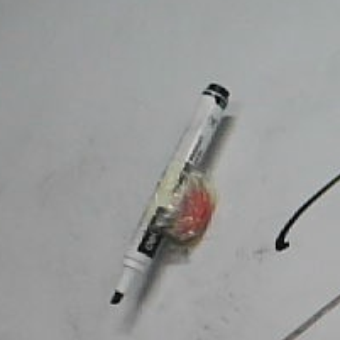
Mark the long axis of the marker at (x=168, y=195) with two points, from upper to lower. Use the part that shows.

(x=221, y=86) and (x=114, y=304)

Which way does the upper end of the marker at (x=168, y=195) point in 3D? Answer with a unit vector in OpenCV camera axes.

x=0.43, y=-0.86, z=0.26

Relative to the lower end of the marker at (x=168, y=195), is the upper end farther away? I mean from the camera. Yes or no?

yes

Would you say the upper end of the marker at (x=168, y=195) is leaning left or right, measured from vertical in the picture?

right

